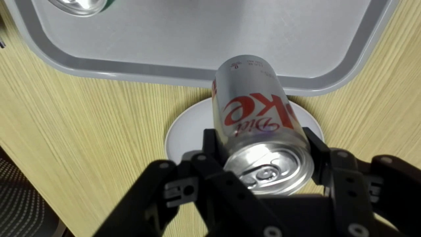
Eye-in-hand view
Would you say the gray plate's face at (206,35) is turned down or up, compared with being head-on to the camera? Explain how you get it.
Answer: Normal (right, down, forward): [-0.06, 0.66, -0.75]
Result: Down
